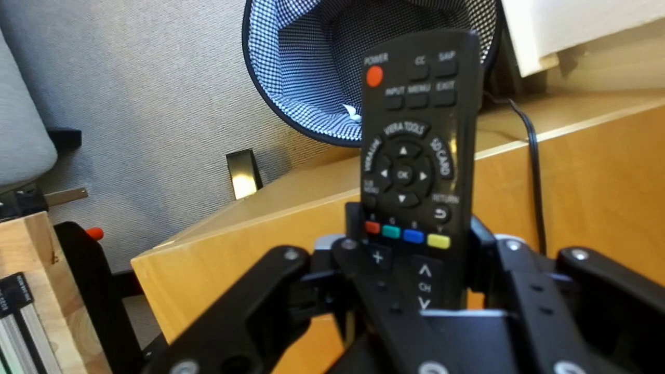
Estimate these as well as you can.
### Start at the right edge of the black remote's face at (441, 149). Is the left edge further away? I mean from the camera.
yes

